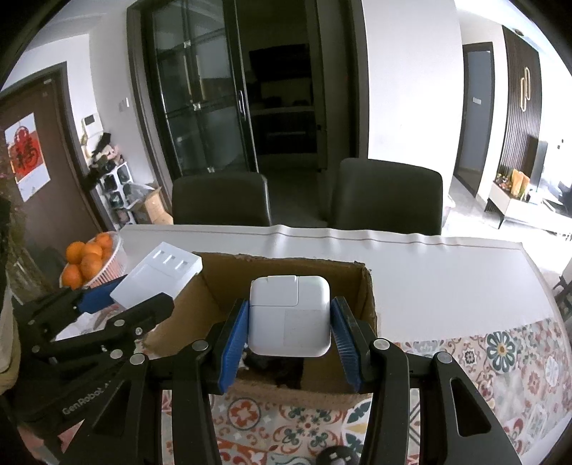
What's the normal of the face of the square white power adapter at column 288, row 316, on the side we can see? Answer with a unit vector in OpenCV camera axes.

[-0.11, -0.41, -0.90]

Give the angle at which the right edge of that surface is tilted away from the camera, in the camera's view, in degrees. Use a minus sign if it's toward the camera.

-6

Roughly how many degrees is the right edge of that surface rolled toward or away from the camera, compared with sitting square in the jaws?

6 degrees toward

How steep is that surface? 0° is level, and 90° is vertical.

29 degrees

